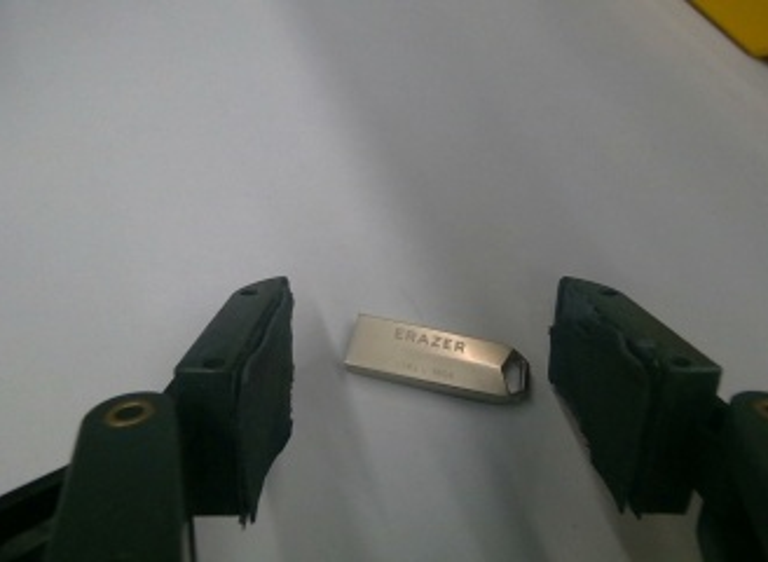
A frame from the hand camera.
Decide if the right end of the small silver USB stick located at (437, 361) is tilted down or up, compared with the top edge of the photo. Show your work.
Ends: right (530, 383); left (349, 339)
Result: Down

